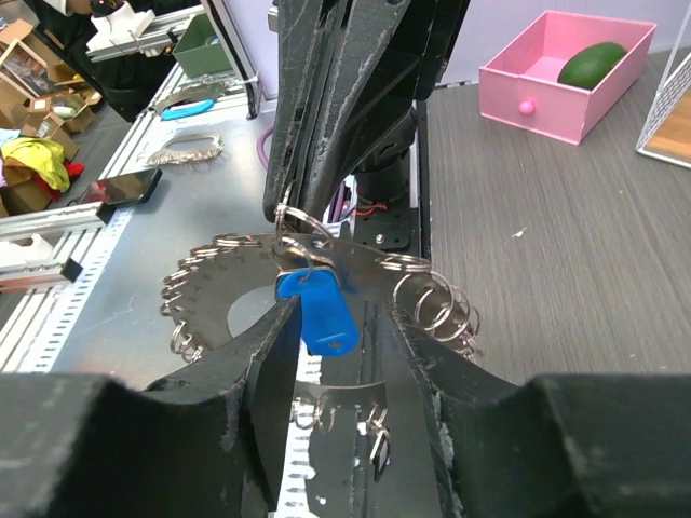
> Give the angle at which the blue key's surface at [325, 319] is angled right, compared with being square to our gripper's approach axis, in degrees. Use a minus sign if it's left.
1
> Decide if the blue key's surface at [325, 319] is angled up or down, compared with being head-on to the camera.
down
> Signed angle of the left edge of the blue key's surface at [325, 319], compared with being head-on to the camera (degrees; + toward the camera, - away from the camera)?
-3
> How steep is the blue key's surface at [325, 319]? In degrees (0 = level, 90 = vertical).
70 degrees
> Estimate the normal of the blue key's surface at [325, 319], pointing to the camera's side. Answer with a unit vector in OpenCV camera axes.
(0.00, 0.53, -0.85)
